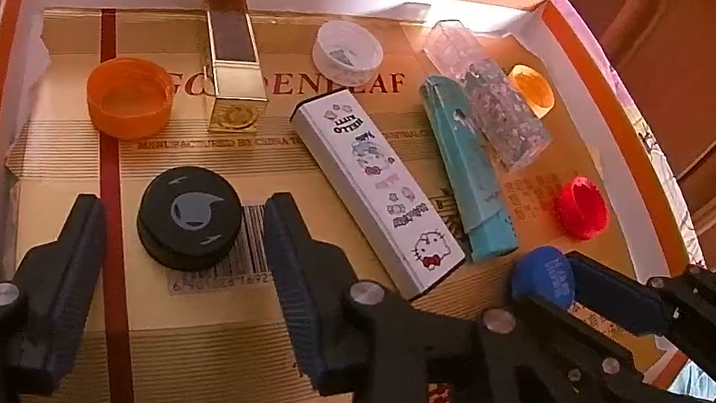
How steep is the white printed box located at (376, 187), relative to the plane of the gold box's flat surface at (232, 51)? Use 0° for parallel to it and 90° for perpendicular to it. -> 3°
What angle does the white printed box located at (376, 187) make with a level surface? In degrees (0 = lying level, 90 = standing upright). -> 1°
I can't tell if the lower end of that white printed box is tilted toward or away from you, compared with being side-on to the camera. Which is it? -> toward
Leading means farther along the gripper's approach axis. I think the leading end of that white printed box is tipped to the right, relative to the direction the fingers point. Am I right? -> no
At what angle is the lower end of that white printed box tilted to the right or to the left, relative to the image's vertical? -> right by 34°
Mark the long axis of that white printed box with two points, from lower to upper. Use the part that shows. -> (437, 282) and (310, 94)
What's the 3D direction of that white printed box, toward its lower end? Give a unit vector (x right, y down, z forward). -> (0.55, 0.82, -0.16)
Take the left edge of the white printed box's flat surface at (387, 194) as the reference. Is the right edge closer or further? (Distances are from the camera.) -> further
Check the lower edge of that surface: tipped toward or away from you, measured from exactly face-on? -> toward
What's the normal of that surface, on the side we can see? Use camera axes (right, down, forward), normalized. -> (0.43, -0.44, -0.79)
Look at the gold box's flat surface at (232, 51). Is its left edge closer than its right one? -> yes
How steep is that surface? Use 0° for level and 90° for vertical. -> 2°
